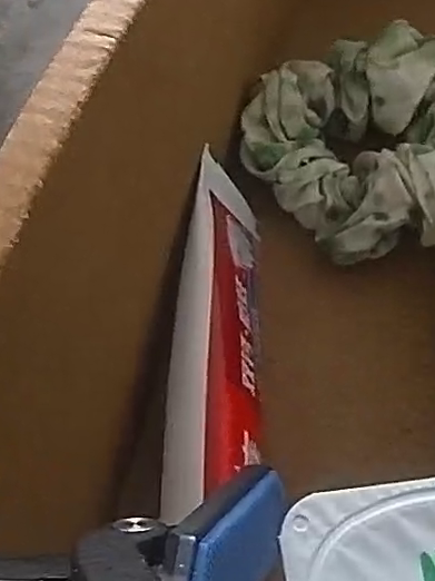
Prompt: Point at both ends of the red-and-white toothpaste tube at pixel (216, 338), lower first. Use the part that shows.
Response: (214, 526) and (226, 151)

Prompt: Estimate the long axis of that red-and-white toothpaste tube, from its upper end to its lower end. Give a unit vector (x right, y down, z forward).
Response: (-0.04, 0.89, -0.45)

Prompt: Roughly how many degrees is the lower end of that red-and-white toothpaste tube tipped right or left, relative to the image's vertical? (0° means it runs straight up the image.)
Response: 2° left

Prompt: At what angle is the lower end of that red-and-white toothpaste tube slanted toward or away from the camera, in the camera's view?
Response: 25° toward the camera

